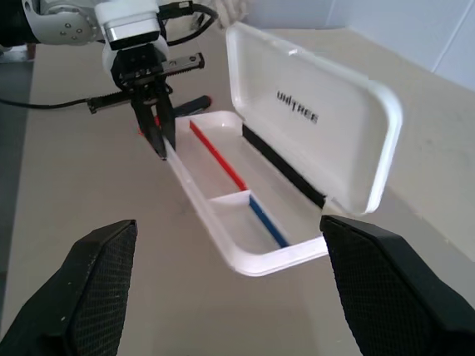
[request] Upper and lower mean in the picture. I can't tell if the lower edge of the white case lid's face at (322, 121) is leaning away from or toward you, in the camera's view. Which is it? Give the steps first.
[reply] Normal (right, down, forward): (-0.89, 0.29, -0.34)
Result: away
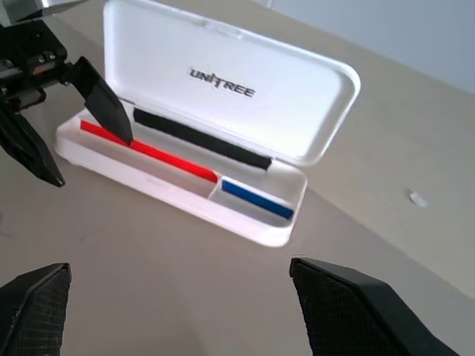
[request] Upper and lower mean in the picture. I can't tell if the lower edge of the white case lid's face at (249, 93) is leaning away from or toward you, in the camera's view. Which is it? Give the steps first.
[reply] Normal (right, down, forward): (-0.29, 0.58, -0.76)
Result: away
